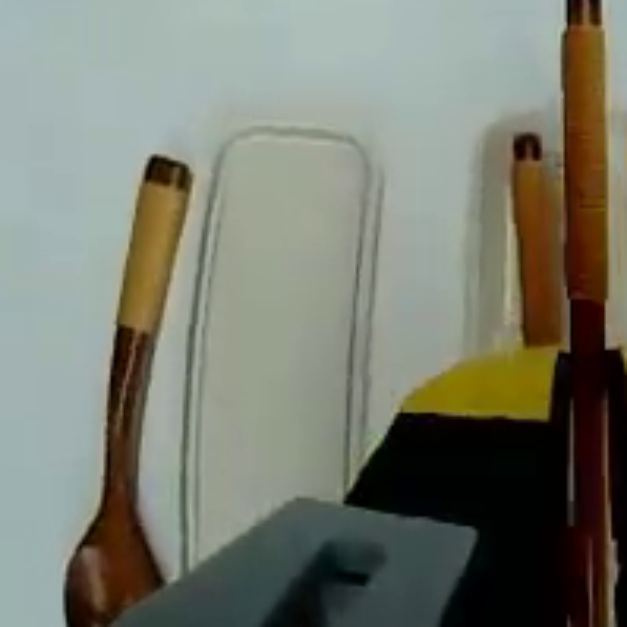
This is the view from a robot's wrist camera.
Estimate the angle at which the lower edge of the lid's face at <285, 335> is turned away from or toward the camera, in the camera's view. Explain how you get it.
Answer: Normal (right, down, forward): x=-0.30, y=-0.11, z=-0.95
Result: 5 degrees toward the camera
